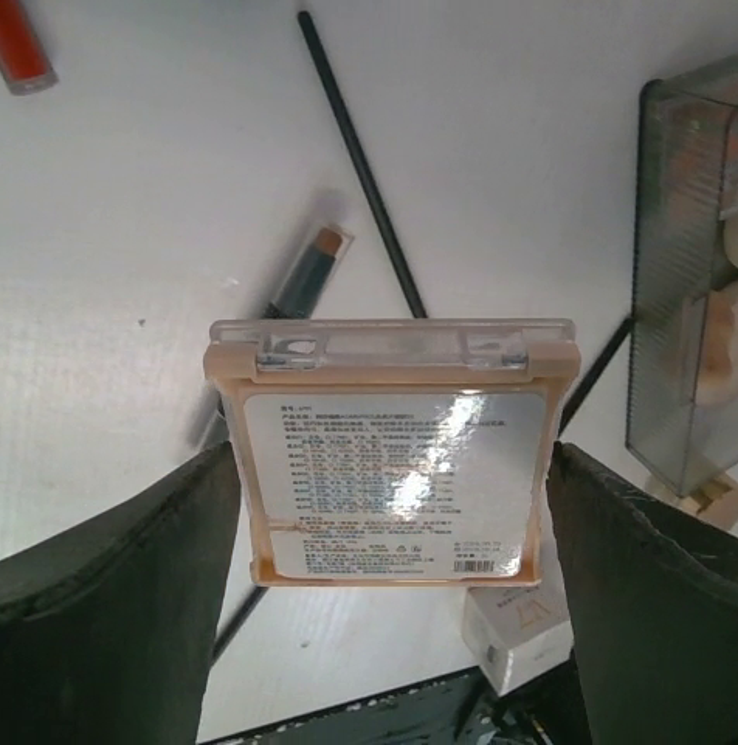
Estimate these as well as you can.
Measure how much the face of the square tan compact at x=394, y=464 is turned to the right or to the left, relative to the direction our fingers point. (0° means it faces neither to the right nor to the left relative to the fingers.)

Right by 1°

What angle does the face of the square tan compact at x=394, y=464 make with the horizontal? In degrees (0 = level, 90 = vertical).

27°

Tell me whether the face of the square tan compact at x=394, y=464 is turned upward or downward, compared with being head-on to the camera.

Down

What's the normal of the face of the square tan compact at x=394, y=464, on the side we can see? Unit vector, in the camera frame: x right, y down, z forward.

x=-0.02, y=0.61, z=-0.79

